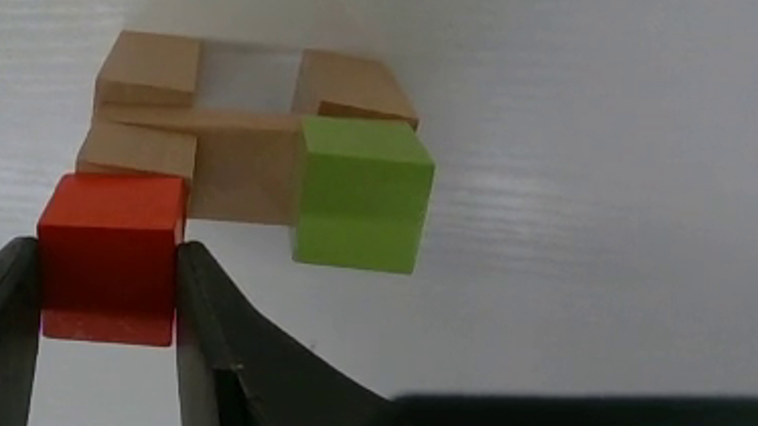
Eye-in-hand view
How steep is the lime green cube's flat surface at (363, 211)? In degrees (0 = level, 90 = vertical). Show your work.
Normal (right, down, forward): [0.15, 0.41, -0.90]
Up: [0.15, 0.44, -0.89]
Result: 2 deg
